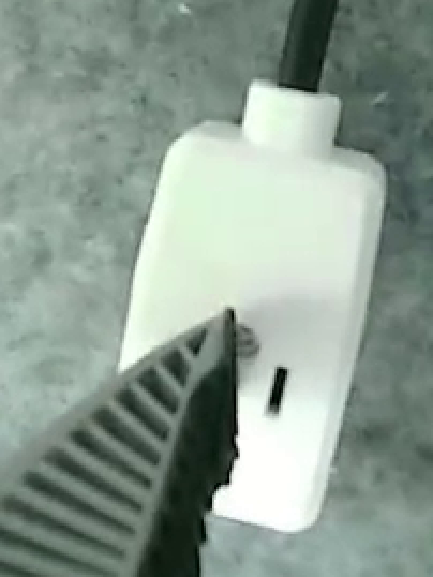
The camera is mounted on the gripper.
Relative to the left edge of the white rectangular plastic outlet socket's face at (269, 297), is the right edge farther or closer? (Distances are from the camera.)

Closer.

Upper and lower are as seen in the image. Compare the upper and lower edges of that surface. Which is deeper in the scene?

Lower.

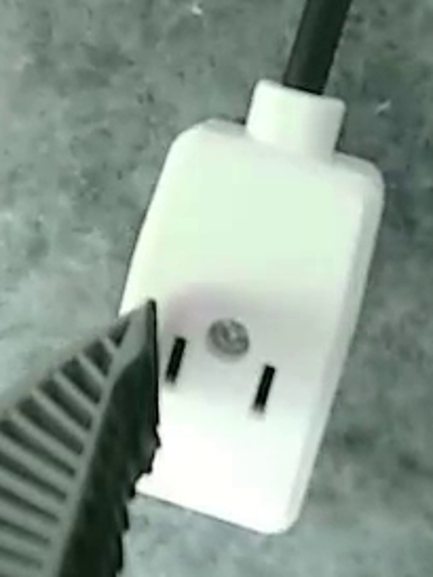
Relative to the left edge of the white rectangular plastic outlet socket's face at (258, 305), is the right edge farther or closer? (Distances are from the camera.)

Closer.

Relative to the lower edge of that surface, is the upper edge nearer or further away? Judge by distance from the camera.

Nearer.

